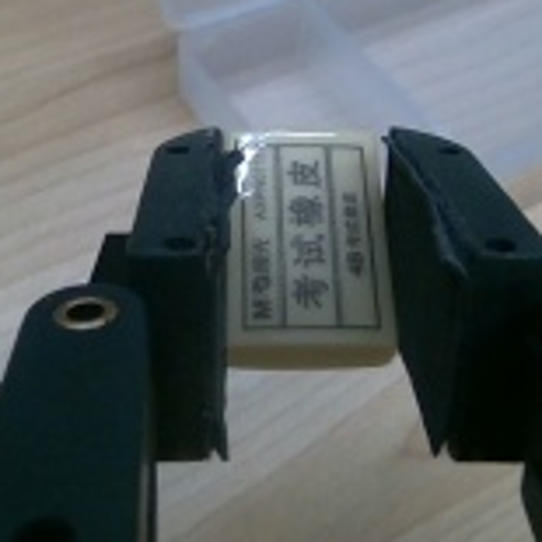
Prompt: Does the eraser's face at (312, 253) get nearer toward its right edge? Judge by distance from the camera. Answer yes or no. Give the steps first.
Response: Normal (right, down, forward): x=0.15, y=-0.42, z=-0.89
Result: no

